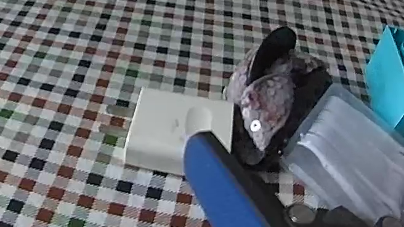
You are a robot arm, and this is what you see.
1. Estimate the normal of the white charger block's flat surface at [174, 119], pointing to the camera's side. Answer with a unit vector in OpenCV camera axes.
[0.19, -0.63, -0.75]
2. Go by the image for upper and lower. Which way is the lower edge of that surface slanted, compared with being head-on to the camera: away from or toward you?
toward
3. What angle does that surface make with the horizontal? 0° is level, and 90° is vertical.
1°
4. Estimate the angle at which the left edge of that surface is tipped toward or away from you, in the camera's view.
11° toward
